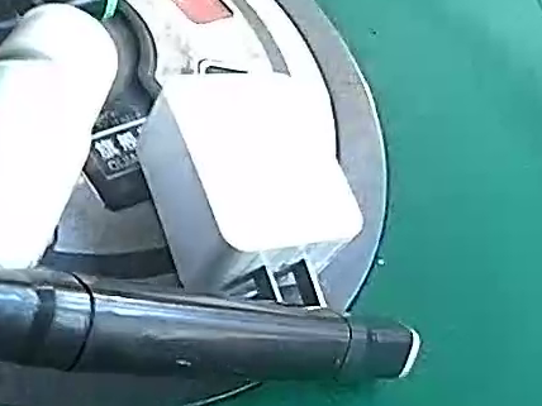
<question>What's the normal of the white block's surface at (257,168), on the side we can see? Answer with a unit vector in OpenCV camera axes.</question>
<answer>[0.45, -0.57, -0.69]</answer>
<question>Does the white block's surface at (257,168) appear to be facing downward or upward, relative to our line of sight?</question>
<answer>upward</answer>
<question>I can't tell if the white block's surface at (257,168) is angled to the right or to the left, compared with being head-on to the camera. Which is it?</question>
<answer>to the right</answer>
